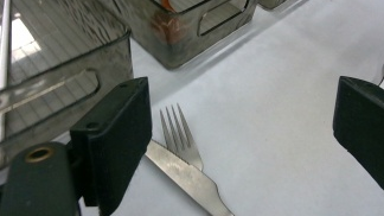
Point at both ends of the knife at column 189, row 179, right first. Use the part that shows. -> column 233, row 214 and column 147, row 145
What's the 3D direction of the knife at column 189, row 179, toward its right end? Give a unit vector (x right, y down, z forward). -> x=0.79, y=0.59, z=-0.20
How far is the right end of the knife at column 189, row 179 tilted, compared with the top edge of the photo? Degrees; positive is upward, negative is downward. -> -39
